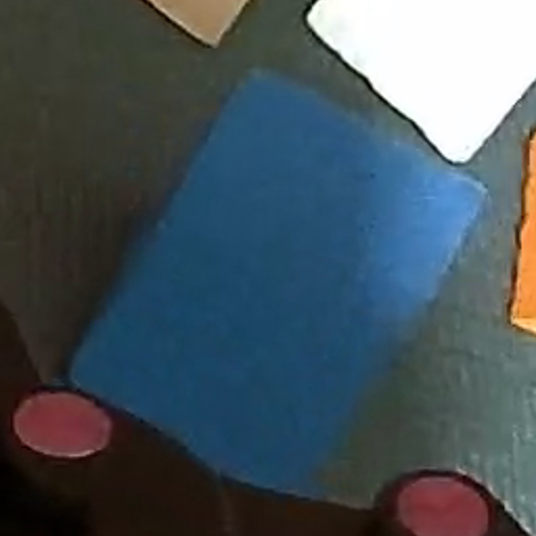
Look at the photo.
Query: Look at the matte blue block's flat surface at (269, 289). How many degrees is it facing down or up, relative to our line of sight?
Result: 18° down
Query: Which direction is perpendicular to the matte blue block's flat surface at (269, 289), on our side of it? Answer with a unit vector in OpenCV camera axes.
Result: x=0.11, y=0.30, z=-0.95
